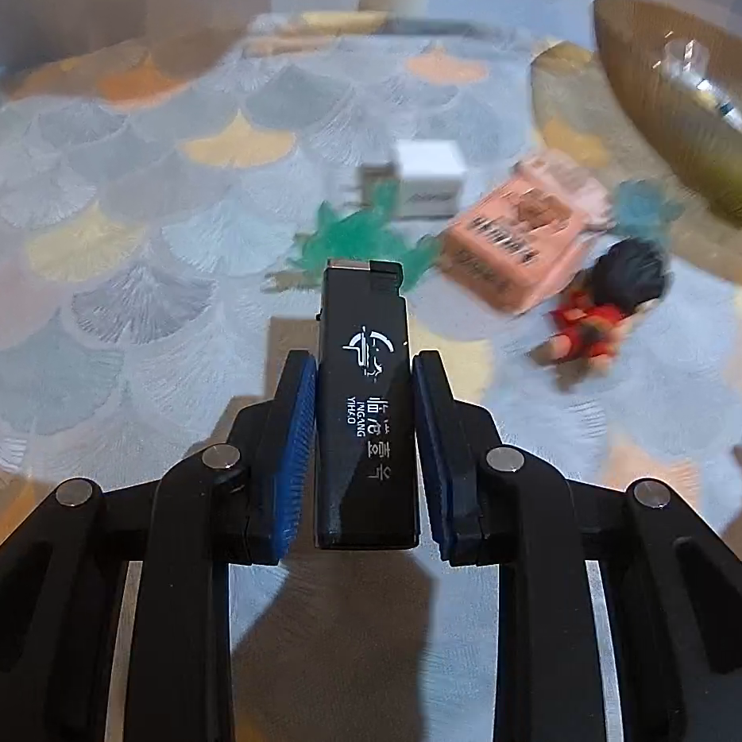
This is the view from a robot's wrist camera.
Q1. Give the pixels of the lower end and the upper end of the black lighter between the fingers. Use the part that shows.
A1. (363,550) and (364,261)

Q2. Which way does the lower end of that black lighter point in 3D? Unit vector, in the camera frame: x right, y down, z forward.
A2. x=0.01, y=0.90, z=-0.44

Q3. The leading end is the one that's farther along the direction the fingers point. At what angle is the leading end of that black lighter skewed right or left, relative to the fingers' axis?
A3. Right by 1°

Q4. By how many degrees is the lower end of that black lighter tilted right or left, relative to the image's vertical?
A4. 0°

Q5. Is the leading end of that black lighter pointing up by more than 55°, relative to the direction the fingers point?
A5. Nope

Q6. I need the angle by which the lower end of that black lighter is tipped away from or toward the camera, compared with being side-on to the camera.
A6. Toward the camera by 24°

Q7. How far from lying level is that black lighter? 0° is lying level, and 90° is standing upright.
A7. 3°

